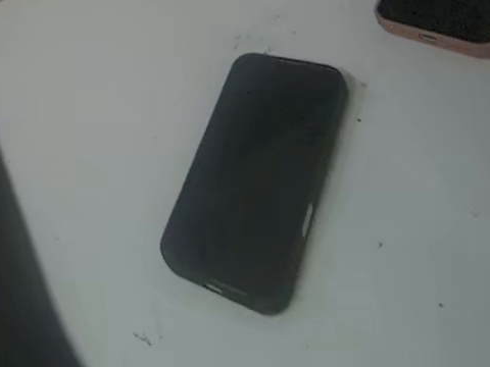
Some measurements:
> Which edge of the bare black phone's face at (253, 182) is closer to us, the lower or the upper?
the lower edge
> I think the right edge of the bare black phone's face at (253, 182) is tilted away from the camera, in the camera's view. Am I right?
no
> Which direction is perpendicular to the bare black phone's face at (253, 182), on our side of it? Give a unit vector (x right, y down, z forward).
[-0.27, -0.57, -0.78]
